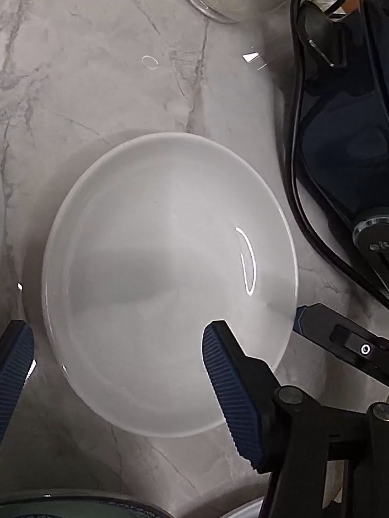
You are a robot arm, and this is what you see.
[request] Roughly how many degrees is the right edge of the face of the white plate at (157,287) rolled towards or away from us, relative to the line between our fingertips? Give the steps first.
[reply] Normal (right, down, forward): (0.60, -0.07, -0.80)
Line between the fingertips: (0.97, 0.00, 0.22)
Result: away from us by 24°
